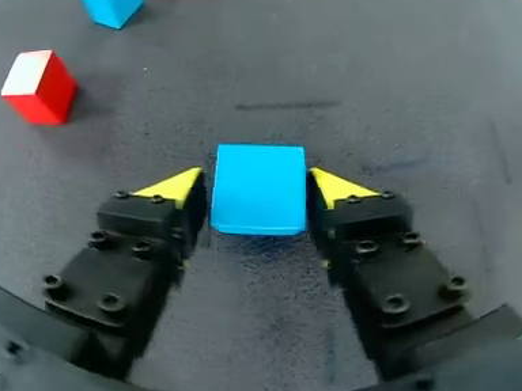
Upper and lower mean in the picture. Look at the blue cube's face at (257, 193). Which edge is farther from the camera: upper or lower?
upper
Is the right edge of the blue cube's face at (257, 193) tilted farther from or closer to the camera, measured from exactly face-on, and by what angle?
1° closer
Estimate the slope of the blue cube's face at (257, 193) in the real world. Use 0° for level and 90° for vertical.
2°
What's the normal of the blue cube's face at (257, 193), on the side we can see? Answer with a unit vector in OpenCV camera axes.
[-0.01, -0.19, -0.98]
